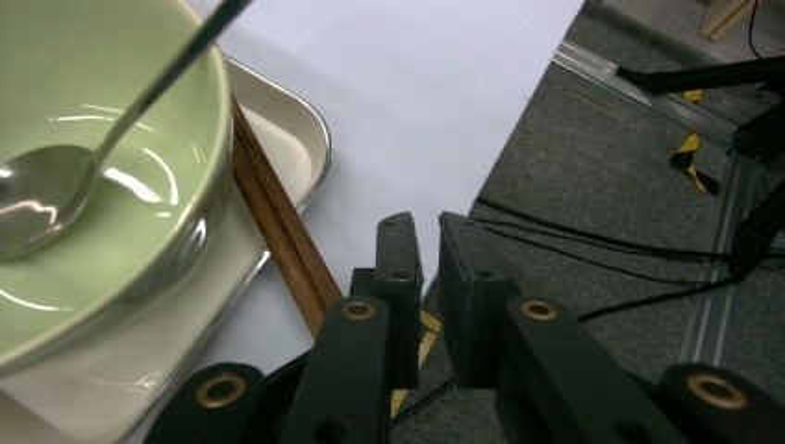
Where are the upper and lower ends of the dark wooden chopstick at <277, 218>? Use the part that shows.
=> <221, 103> and <330, 326>
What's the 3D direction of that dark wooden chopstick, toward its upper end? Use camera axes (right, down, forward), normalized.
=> (-0.48, -0.84, 0.24)
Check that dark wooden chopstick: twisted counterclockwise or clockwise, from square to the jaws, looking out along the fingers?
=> Counterclockwise.
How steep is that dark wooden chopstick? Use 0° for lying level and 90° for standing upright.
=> 2 deg.
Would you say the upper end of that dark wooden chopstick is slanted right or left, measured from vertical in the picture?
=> Left.
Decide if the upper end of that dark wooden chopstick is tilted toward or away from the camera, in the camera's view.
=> Away.
